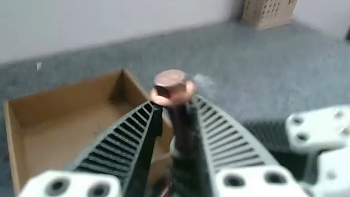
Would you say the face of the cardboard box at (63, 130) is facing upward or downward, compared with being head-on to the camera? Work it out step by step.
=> Normal (right, down, forward): x=0.09, y=-0.75, z=-0.65
Result: Up
